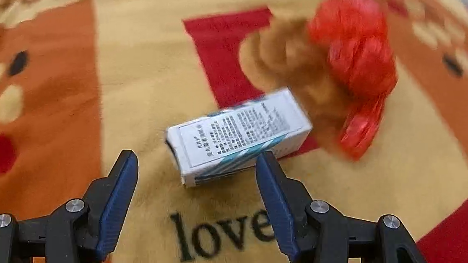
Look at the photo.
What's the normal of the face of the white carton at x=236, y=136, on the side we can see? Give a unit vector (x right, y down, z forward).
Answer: x=0.07, y=-0.45, z=-0.89
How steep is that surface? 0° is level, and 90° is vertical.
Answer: 4°
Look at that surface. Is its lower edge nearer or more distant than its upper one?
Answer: nearer
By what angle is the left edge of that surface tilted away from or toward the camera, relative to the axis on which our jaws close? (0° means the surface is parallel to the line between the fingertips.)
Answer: 4° away from the camera
